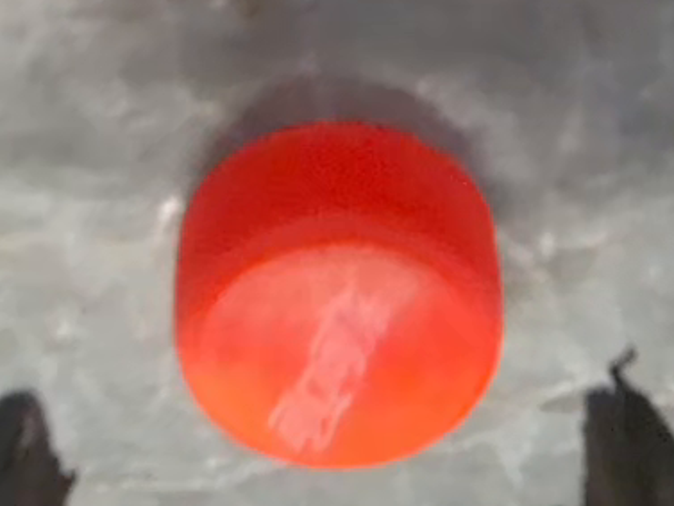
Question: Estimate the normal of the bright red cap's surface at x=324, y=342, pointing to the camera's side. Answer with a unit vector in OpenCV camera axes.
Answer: (0.02, 0.62, -0.78)

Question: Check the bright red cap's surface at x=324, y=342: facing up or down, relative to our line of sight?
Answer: Down

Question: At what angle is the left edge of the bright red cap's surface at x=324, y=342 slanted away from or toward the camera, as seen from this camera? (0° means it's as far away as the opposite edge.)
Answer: 1° toward the camera

